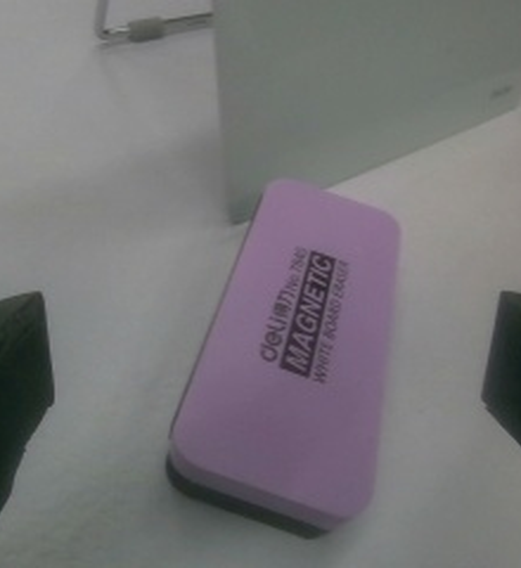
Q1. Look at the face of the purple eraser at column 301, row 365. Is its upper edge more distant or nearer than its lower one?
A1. More distant.

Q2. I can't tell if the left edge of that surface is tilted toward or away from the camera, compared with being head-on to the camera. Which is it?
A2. Toward.

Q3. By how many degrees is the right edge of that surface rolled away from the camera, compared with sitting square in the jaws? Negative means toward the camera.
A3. 9

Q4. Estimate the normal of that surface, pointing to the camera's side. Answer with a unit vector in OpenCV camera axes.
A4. x=0.22, y=-0.60, z=-0.77

